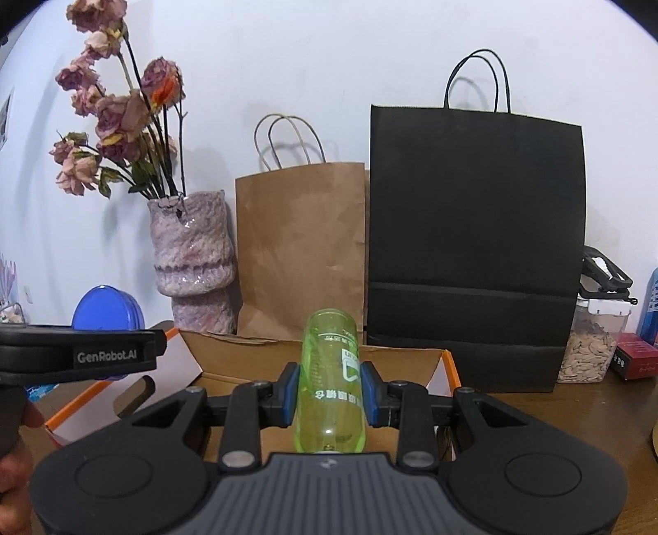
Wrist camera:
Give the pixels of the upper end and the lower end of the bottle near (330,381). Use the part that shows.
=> (331,309) and (329,453)
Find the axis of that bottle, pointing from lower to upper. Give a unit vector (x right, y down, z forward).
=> (0.01, -0.53, 0.85)
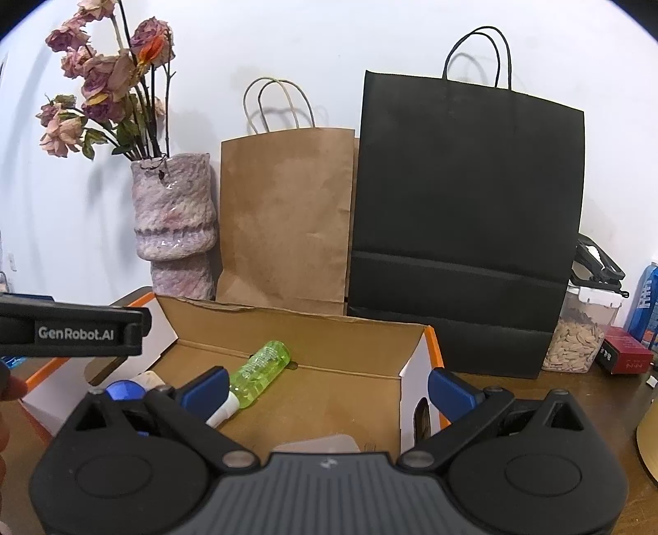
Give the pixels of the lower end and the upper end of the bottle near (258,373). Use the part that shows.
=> (234,403) and (282,342)
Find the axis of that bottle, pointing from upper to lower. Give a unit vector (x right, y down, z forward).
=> (-0.38, 0.42, -0.83)
